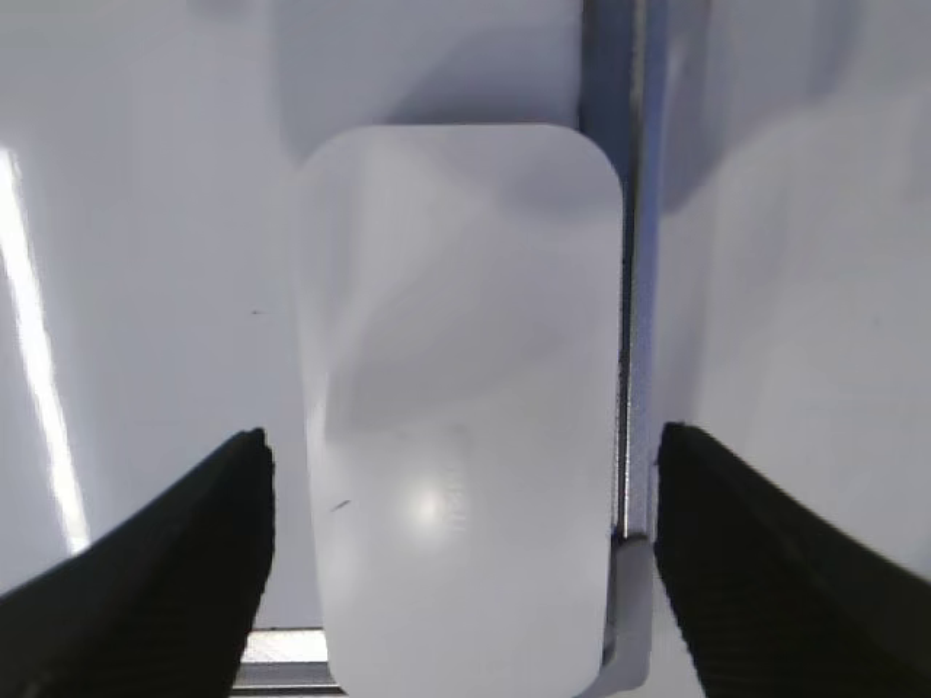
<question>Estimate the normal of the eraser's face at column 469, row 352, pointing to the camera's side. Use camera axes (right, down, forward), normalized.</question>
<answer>(0.05, 0.22, -0.97)</answer>
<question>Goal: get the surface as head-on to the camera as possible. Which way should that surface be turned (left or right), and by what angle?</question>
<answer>turn it 3 degrees left</answer>
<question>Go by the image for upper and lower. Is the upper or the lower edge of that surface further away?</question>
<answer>lower</answer>
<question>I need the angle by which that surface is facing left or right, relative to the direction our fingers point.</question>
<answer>2 degrees right</answer>
